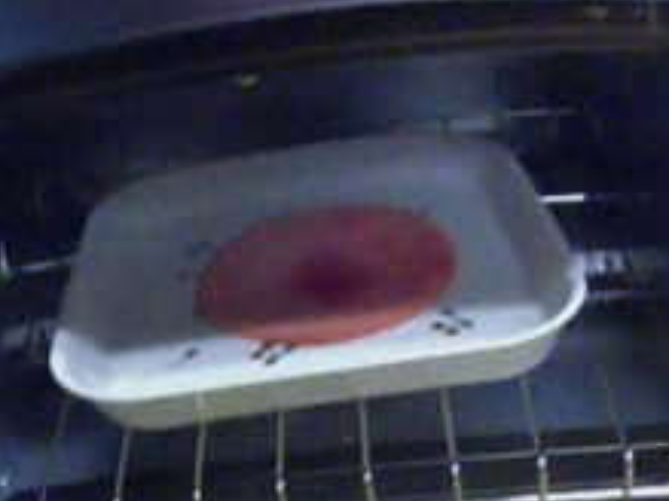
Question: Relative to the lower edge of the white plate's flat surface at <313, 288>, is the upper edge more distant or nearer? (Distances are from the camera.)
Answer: More distant

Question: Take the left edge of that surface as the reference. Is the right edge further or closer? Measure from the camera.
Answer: Closer

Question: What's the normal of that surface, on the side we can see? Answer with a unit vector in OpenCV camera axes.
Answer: [-0.17, -0.77, -0.62]

